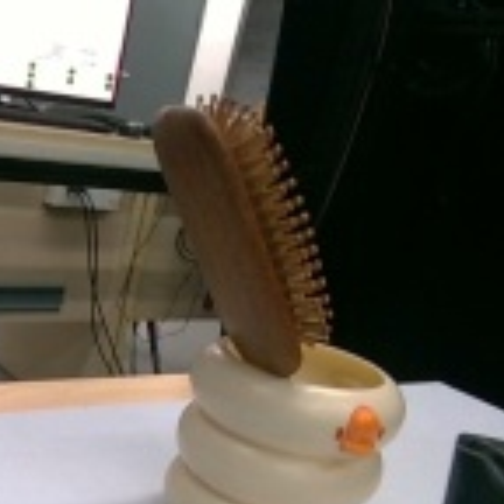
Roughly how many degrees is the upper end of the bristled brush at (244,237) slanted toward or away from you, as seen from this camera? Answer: 15° toward
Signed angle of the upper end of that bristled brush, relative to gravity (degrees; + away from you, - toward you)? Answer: -9
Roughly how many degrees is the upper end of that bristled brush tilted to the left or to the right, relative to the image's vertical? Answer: 20° left
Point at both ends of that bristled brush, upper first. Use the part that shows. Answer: (193,95) and (292,374)
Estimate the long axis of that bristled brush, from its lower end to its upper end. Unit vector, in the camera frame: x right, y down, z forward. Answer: [-0.34, -0.90, -0.26]
